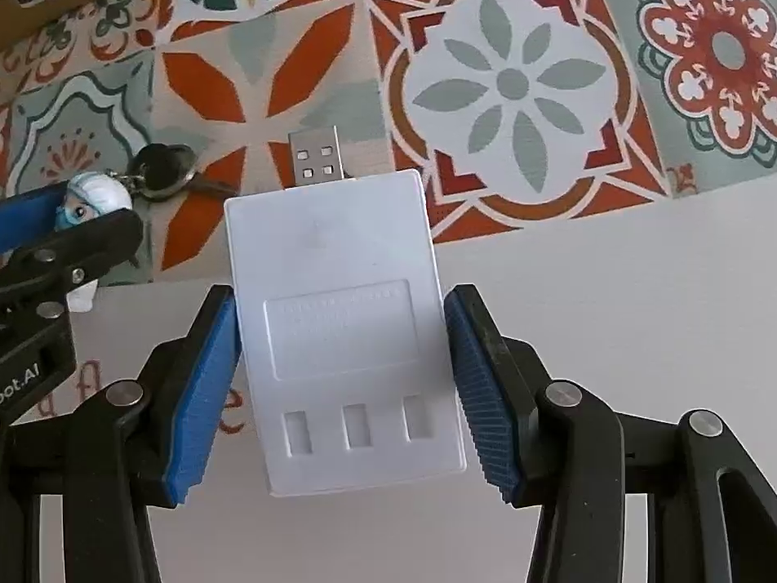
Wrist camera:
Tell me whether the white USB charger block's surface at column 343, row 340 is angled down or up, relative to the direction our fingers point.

Up.

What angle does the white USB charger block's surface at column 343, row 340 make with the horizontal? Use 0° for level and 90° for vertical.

10°.

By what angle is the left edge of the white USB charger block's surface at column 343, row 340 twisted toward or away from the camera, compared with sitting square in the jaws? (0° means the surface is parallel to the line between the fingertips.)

4° away from the camera.

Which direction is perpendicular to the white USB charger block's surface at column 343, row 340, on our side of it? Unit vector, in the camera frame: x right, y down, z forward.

[0.02, 0.00, -1.00]

